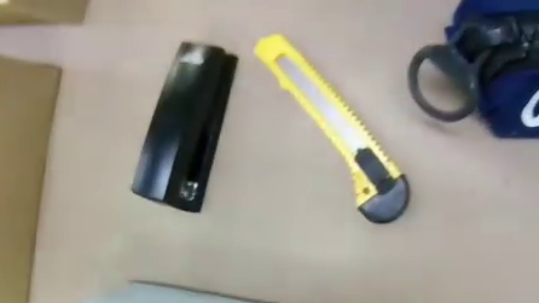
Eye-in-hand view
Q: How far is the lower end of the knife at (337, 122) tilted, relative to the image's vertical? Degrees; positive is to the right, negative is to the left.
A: 38
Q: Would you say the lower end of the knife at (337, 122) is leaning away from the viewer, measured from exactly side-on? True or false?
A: false
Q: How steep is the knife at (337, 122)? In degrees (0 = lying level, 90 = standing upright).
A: 3 deg
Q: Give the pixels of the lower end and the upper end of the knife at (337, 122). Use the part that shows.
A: (401, 215) and (264, 36)
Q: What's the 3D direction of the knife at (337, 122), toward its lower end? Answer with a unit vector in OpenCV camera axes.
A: [0.56, 0.78, -0.28]
